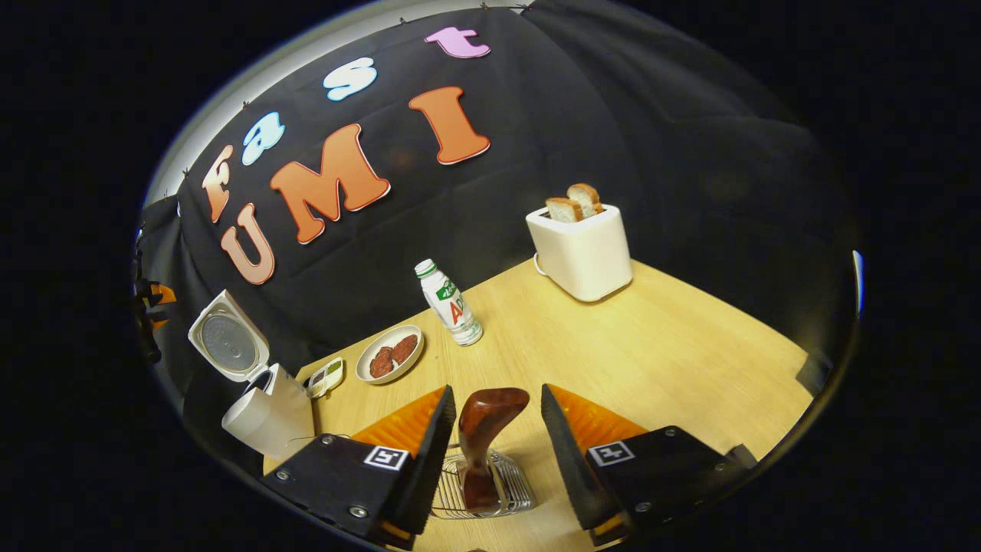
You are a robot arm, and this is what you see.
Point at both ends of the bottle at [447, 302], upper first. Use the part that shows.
[422, 261] and [473, 343]

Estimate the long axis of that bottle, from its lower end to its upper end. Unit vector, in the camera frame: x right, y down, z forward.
x=-0.40, y=-0.87, z=-0.28

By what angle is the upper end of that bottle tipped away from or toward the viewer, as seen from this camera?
Toward by 19 degrees

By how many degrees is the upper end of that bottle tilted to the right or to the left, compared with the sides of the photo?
Left by 32 degrees

